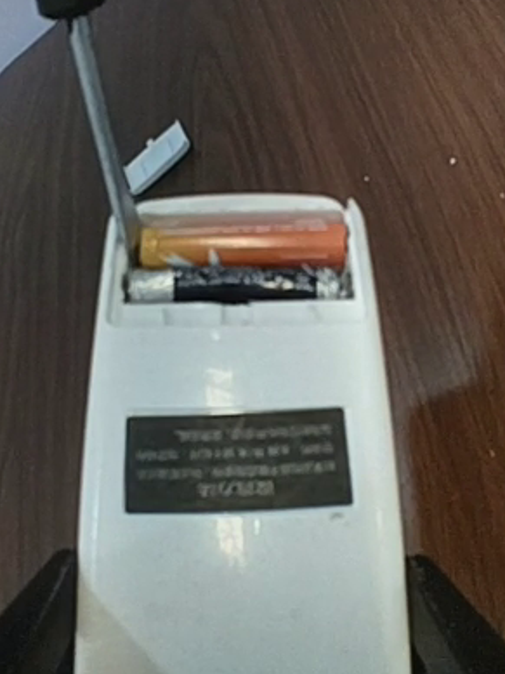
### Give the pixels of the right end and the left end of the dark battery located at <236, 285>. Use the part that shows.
<346, 285> and <127, 285>

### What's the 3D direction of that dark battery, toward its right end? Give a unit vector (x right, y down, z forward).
x=1.00, y=0.00, z=-0.01

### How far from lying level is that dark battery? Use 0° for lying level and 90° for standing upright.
33°

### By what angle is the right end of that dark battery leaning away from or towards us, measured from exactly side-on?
Towards by 2°

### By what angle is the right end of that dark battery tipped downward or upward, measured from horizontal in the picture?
0°

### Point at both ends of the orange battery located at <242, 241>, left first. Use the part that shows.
<139, 244> and <346, 239>

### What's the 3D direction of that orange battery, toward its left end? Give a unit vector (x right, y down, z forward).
x=-1.00, y=0.02, z=0.00

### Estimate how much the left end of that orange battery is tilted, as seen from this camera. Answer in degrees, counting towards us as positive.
-1

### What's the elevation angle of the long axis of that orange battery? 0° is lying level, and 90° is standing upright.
33°

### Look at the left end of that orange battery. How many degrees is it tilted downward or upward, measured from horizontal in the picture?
Down by 1°

